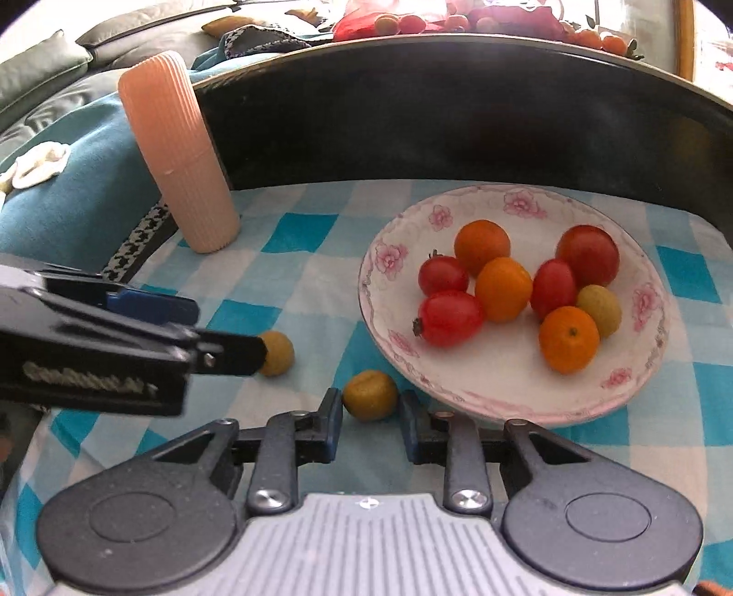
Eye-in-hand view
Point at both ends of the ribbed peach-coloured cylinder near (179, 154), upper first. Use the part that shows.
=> (148, 58) and (219, 249)
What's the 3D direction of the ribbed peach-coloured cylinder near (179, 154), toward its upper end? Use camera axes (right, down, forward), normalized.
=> x=-0.10, y=-0.69, z=-0.72
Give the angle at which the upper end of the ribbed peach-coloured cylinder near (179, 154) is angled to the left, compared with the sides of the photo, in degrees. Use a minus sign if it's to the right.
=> 20
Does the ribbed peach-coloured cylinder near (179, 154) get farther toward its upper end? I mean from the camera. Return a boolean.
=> False
